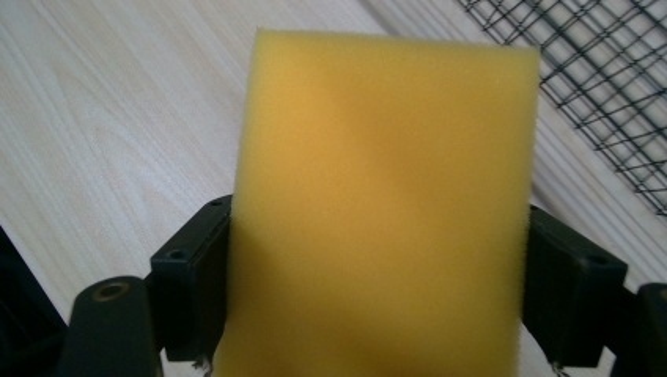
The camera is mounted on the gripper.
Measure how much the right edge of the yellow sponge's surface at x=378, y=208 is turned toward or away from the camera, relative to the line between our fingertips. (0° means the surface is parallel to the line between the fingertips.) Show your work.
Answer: Normal (right, down, forward): (-0.06, 0.01, -1.00)
Line between the fingertips: (1.00, 0.01, 0.01)
Result: toward the camera by 4 degrees
